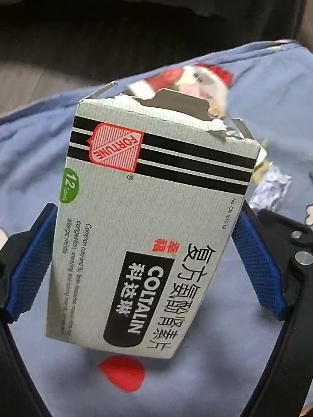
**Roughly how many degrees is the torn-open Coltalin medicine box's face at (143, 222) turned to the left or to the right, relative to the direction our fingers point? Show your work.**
Normal (right, down, forward): (0.07, 0.35, -0.93)
Fingers: (-0.04, -0.51, 0.86)
Result: 2 deg right

